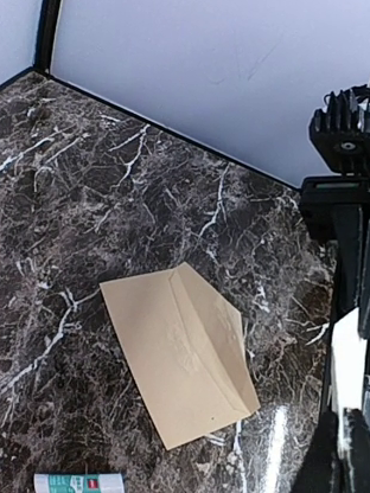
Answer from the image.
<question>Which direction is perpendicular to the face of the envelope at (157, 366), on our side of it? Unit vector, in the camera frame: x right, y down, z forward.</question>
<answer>[0.18, -0.61, -0.77]</answer>
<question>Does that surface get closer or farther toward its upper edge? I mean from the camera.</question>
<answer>farther</answer>
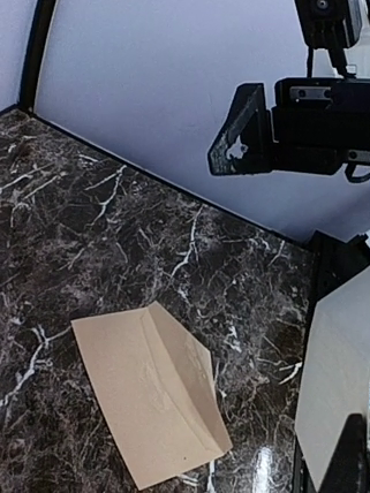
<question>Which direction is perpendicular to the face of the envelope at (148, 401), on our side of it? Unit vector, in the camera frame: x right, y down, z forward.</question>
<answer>[0.22, -0.69, -0.69]</answer>
